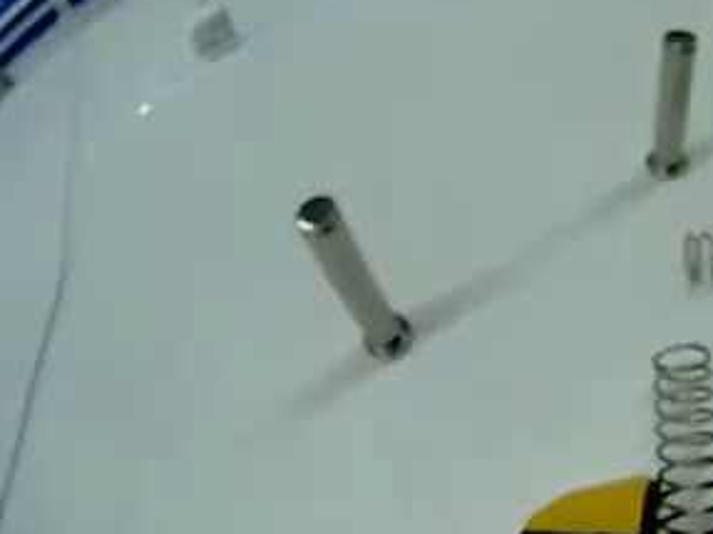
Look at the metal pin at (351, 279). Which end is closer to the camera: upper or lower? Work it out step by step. Ends: lower (399, 356); upper (309, 199)
Axis, upper to lower (right, down, forward): x=0.35, y=0.61, z=0.71
Result: The upper end
